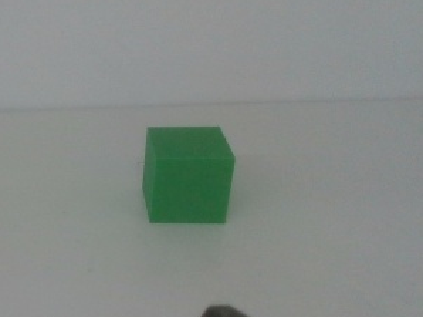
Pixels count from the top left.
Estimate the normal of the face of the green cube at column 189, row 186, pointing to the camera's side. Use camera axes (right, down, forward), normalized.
x=0.14, y=0.42, z=-0.90

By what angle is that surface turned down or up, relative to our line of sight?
27 deg down

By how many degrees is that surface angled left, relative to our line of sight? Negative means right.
-7

